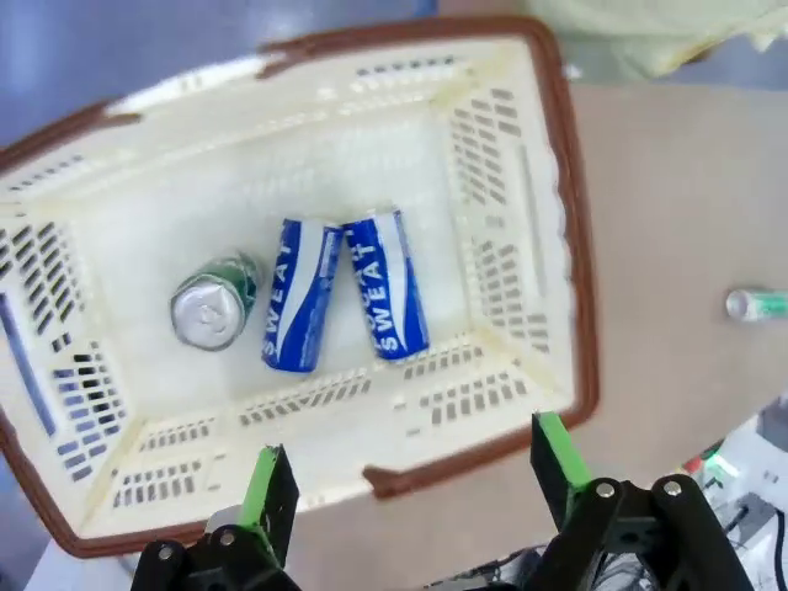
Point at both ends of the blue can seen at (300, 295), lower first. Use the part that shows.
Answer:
(290, 370) and (313, 219)
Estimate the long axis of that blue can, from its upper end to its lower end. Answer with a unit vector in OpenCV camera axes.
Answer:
(-0.19, 0.97, 0.13)
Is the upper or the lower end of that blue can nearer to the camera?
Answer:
Upper
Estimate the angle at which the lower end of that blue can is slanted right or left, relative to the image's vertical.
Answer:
Left by 9°
